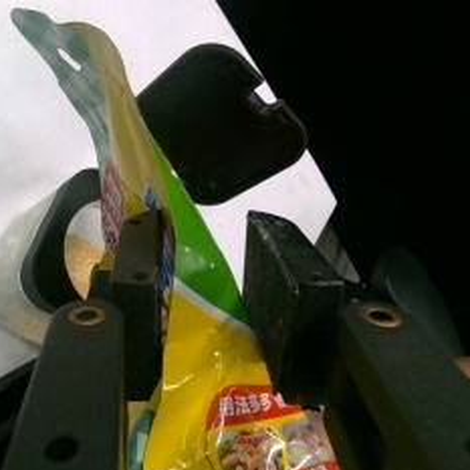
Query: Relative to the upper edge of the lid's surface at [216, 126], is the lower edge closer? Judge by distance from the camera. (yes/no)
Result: no
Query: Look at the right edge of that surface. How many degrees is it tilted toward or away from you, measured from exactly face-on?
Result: toward me by 6 degrees
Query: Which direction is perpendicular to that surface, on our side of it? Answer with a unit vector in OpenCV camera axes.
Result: x=-0.07, y=0.75, z=-0.66
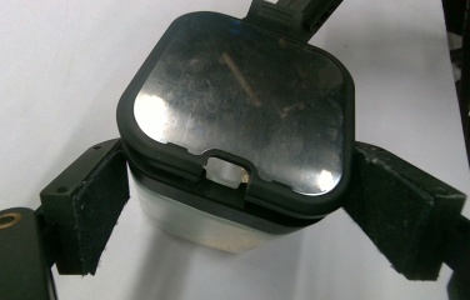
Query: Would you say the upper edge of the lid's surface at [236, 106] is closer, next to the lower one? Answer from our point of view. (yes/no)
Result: no
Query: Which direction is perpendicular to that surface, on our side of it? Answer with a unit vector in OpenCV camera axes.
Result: x=0.22, y=-0.43, z=-0.87
